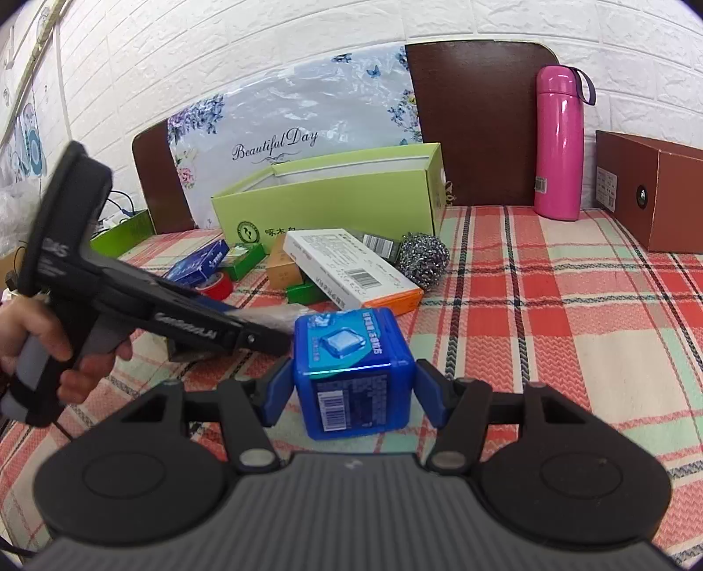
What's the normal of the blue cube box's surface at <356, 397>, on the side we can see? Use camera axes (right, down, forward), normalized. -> x=0.08, y=0.41, z=-0.91
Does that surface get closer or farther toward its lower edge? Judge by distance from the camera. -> farther
